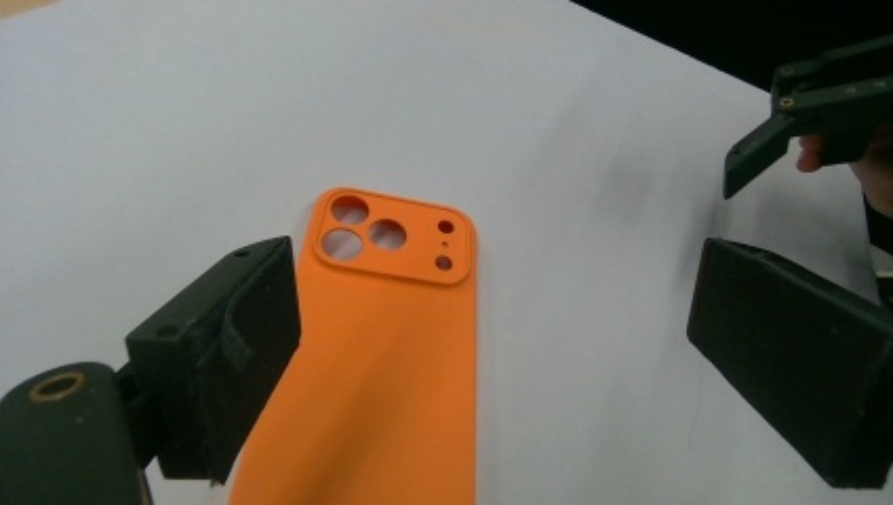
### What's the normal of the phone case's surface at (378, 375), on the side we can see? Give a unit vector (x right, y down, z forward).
x=0.23, y=-0.56, z=-0.79

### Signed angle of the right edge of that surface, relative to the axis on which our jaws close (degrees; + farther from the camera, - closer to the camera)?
13

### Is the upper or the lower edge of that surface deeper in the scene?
the upper edge

